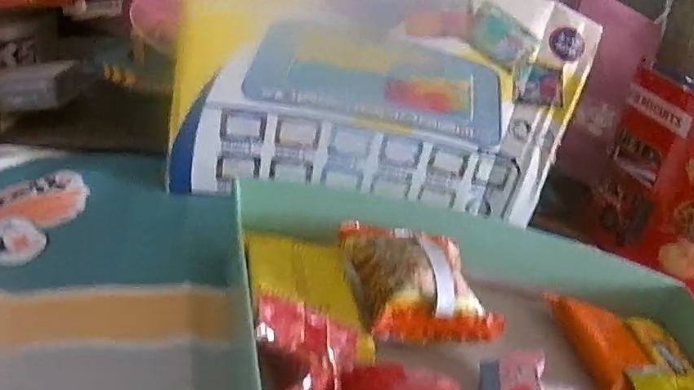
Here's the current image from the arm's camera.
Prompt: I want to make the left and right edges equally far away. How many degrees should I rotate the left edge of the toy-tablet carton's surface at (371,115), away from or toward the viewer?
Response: Turn it away from the viewer by 12°

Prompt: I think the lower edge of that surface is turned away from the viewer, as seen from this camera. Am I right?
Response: Yes

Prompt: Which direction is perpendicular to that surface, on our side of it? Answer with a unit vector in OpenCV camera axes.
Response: (0.16, 0.46, -0.87)

